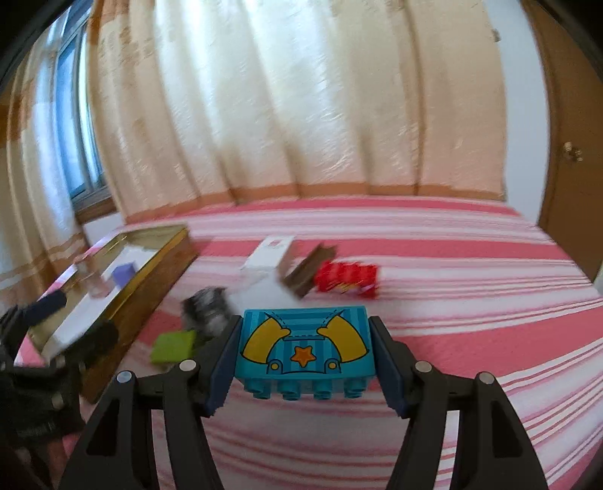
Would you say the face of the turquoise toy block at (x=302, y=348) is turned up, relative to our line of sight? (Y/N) Y
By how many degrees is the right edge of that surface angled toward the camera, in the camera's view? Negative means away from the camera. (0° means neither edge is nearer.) 5
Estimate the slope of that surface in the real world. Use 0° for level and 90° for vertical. 12 degrees.
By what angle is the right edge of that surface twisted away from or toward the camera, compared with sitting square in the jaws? 4 degrees toward the camera.
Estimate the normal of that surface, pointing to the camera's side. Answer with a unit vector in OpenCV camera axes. (-0.08, -0.75, -0.66)
